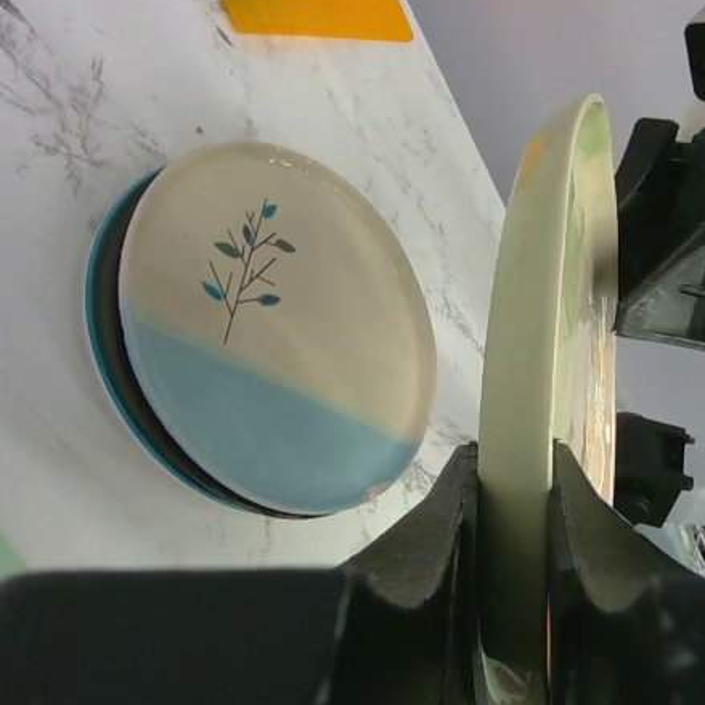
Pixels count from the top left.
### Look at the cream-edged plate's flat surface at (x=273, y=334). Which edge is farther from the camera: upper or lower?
upper

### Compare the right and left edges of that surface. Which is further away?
right

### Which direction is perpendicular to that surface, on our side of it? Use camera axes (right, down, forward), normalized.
x=0.69, y=-0.23, z=-0.69

